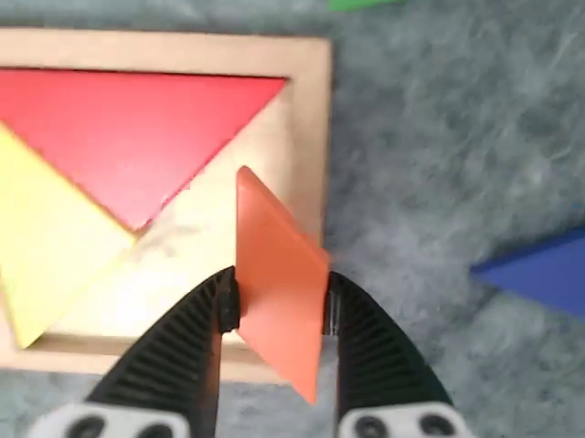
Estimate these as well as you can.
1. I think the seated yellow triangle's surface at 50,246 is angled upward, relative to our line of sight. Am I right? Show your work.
Normal (right, down, forward): [-0.04, 0.39, -0.92]
Result: Nope.
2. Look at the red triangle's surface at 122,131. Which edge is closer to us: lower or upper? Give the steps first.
Normal (right, down, forward): [-0.03, 0.40, -0.91]
Result: Upper.
